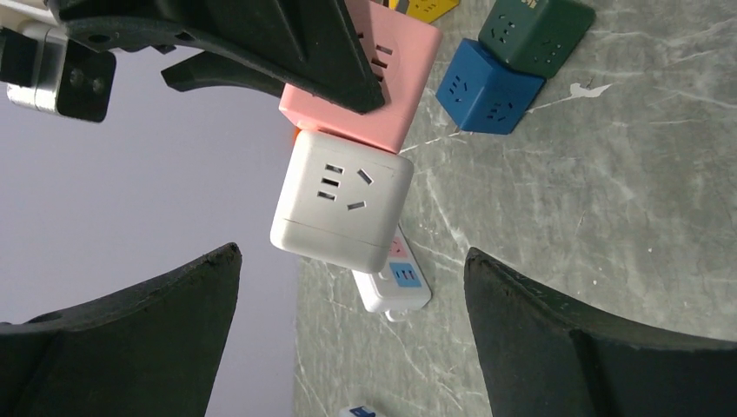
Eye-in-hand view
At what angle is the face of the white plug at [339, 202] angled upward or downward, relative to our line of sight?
4° downward
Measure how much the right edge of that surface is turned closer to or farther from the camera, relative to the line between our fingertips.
3° farther from the camera
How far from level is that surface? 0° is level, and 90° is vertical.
62°
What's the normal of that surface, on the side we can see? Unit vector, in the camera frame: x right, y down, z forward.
(0.06, 0.09, -0.99)
